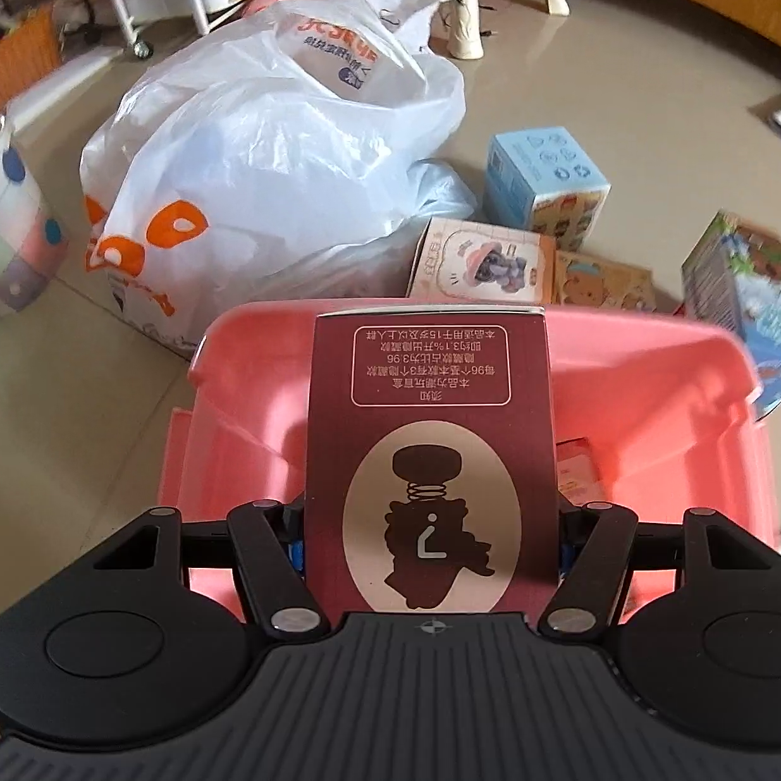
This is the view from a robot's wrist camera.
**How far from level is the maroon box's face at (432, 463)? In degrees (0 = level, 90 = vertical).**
7°

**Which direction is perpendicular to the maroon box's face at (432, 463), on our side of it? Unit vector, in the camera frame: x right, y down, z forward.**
x=-0.09, y=-0.25, z=-0.96

